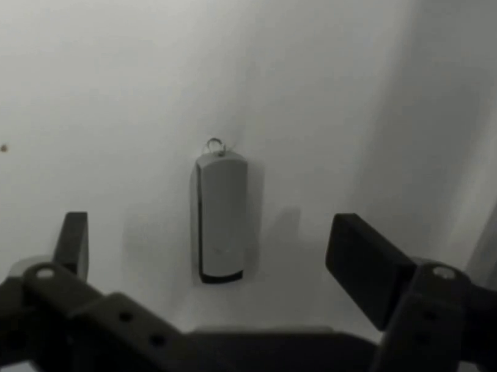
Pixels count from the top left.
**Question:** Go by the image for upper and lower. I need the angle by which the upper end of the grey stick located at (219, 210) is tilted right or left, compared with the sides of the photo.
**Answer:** 1 degree left

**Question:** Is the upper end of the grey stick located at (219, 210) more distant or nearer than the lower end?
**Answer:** nearer

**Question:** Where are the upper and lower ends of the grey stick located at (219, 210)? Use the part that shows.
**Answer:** (218, 138) and (220, 284)

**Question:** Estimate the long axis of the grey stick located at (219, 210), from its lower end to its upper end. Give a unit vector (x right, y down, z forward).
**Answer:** x=0.00, y=-0.96, z=-0.28

